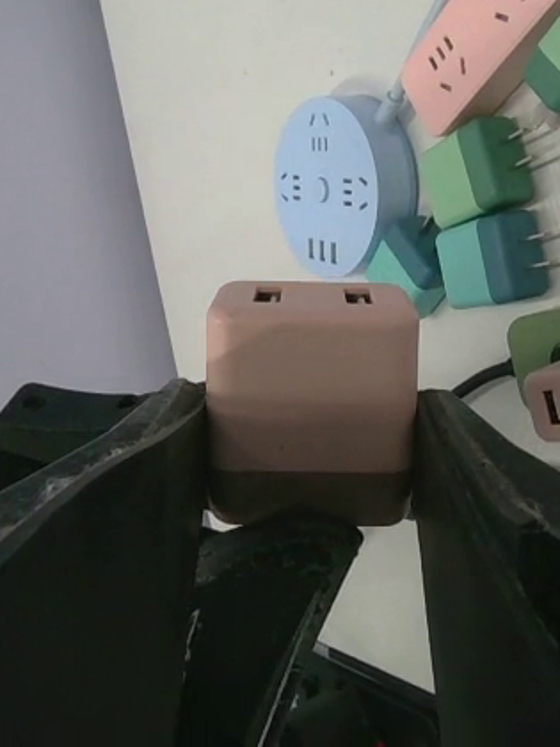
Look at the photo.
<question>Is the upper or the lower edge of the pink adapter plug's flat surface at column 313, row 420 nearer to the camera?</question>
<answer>The upper edge.</answer>
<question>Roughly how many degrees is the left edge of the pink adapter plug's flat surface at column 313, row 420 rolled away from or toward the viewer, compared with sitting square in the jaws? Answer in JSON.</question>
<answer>{"direction": "away", "degrees": 1}</answer>
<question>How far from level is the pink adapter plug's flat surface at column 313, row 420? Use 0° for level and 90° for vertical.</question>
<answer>54 degrees.</answer>
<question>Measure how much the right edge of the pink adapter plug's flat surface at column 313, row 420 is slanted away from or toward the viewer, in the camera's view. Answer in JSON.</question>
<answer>{"direction": "toward", "degrees": 2}</answer>
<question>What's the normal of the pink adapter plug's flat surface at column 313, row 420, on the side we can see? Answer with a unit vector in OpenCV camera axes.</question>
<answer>[-0.08, 0.32, -0.95]</answer>
